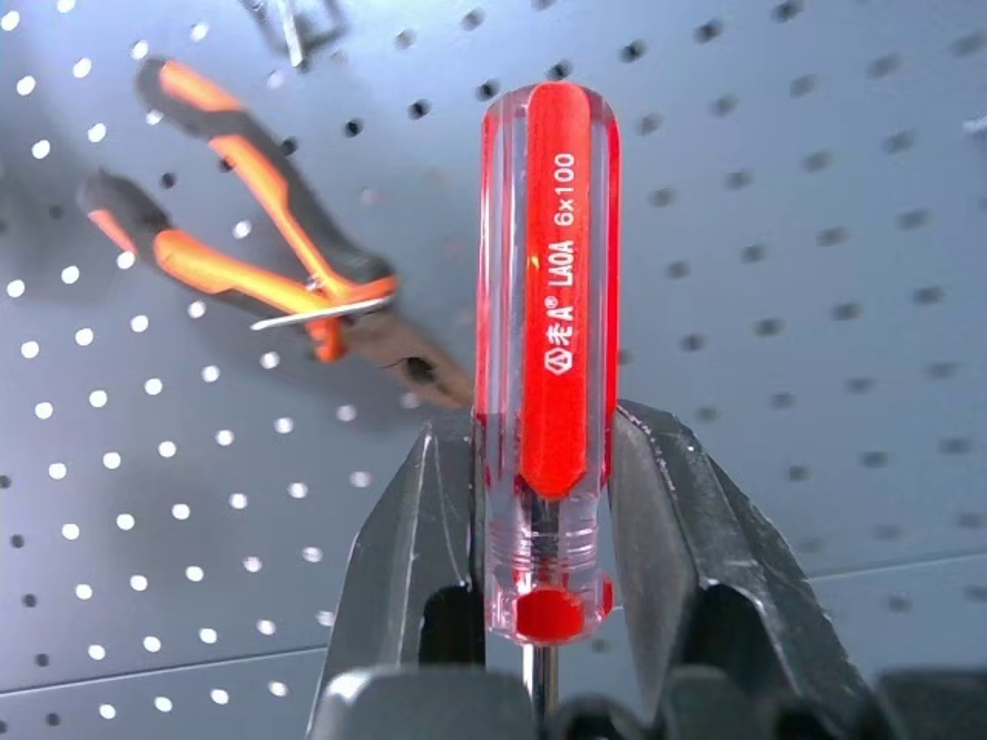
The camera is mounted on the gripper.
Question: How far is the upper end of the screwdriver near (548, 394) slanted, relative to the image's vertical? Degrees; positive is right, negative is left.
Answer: 2

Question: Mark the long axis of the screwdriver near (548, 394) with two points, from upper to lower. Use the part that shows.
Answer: (560, 82) and (534, 715)

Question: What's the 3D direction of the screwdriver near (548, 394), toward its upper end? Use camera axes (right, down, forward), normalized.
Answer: x=0.04, y=-1.00, z=0.01

